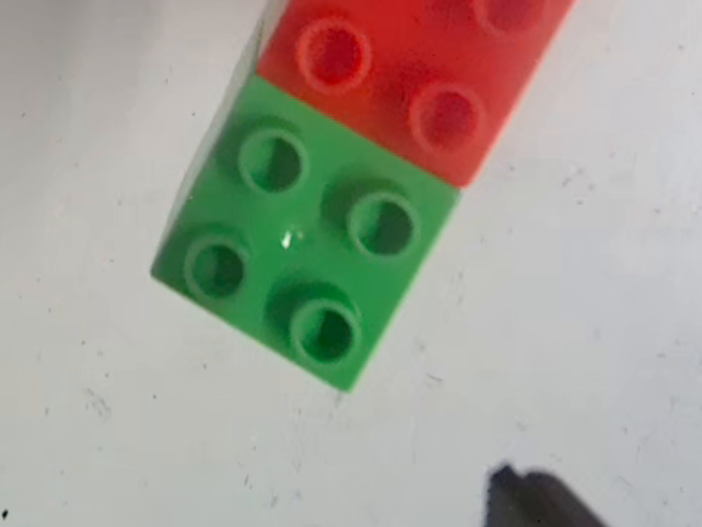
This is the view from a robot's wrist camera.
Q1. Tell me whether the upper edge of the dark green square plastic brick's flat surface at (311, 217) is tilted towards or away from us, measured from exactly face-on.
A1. Towards us.

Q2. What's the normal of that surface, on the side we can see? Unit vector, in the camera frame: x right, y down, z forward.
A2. x=0.03, y=0.41, z=-0.91

